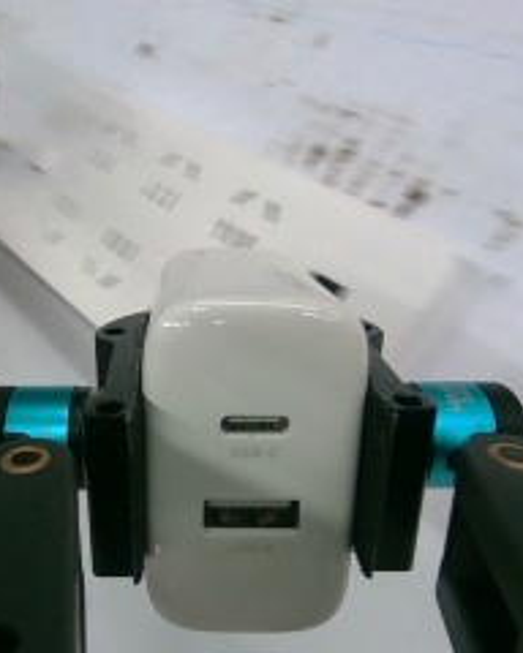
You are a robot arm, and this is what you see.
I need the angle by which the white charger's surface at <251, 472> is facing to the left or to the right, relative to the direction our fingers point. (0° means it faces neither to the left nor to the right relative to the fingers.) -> to the left by 1°
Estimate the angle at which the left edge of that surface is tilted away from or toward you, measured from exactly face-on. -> toward me by 7°
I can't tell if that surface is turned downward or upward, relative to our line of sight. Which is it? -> downward
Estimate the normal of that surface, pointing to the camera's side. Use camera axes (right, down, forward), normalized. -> [0.13, 0.24, -0.96]
